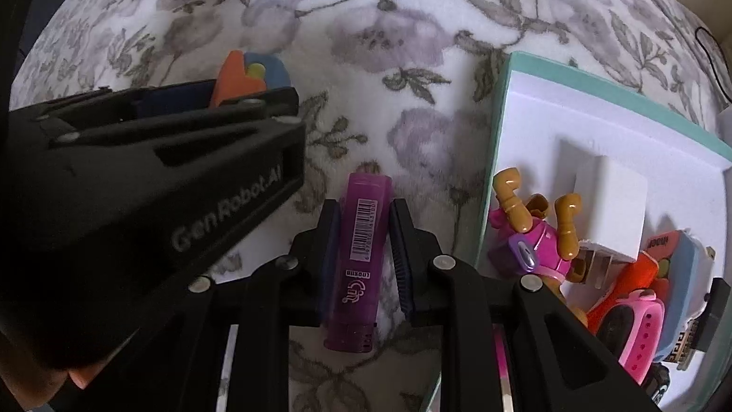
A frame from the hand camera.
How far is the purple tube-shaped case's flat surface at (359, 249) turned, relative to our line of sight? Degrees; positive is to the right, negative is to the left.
-2
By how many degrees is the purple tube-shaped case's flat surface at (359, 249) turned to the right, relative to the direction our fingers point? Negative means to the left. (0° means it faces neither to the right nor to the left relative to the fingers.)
-2
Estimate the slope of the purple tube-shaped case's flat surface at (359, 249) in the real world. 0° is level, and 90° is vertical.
4 degrees
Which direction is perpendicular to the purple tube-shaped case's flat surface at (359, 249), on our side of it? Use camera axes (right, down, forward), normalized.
x=-0.02, y=-0.14, z=-0.99
